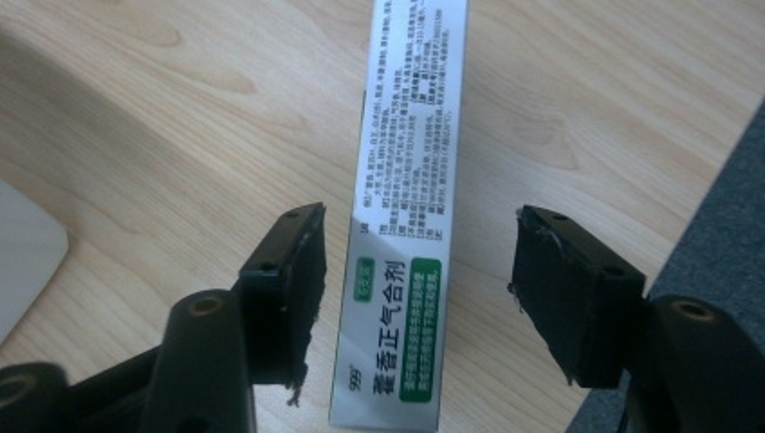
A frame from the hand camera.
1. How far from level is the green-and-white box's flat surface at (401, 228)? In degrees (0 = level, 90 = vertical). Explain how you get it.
Normal (right, down, forward): (0.01, -0.13, -0.99)
Up: (0.02, -0.13, -0.99)
Result: 0°
